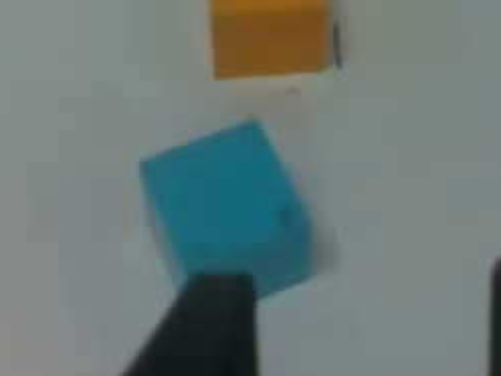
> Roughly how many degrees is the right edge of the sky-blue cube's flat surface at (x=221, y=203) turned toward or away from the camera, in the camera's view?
2° away.
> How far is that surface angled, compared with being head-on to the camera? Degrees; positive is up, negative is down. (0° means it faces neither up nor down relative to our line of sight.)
29
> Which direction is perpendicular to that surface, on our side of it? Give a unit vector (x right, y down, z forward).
x=0.05, y=-0.49, z=-0.87
